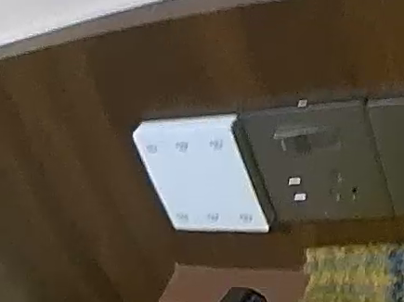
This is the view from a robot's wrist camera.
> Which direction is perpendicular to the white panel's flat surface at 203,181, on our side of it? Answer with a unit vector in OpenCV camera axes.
(-0.46, 0.55, -0.70)
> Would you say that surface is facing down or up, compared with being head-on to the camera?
Down
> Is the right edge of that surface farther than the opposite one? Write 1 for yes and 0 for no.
0
